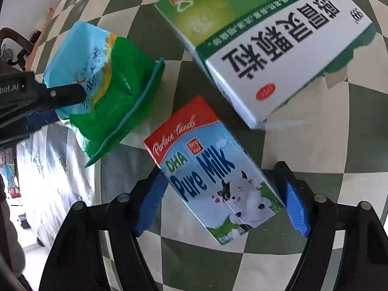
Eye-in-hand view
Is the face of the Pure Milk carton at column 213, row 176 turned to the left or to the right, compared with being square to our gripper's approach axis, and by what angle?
left by 8°
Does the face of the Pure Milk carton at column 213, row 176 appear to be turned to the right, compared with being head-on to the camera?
no
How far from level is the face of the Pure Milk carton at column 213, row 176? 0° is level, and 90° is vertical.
4°
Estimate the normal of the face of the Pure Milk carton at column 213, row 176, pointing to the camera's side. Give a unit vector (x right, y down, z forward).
x=-0.28, y=-0.03, z=-0.96
